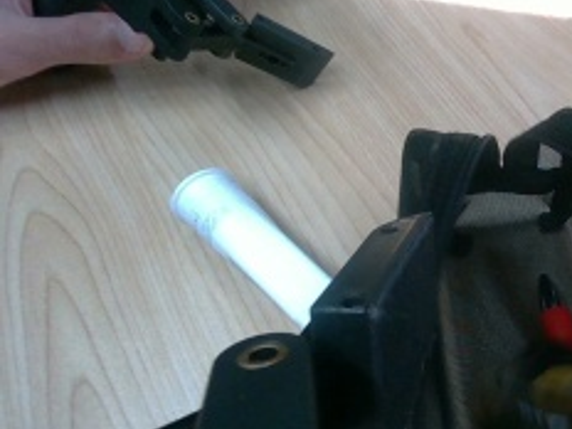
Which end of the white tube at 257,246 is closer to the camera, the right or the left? right
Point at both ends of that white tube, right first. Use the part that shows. 323,308 and 186,178
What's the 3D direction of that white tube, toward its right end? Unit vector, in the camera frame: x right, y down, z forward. [0.58, 0.56, -0.59]
